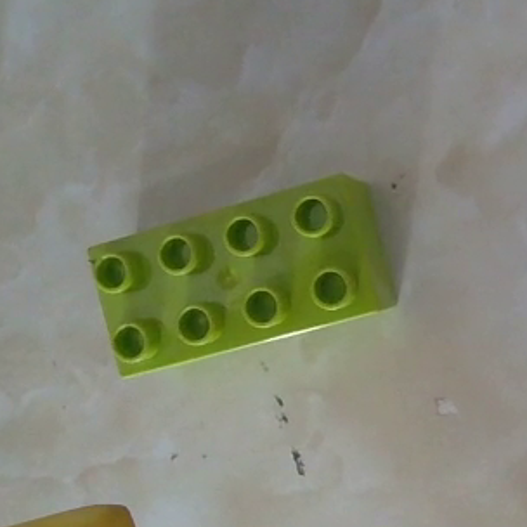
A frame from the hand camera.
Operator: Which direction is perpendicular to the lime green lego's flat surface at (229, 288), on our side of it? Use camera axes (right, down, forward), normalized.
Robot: [-0.40, -0.03, -0.92]
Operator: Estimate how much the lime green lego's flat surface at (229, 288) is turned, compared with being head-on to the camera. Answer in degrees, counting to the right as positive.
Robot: -26
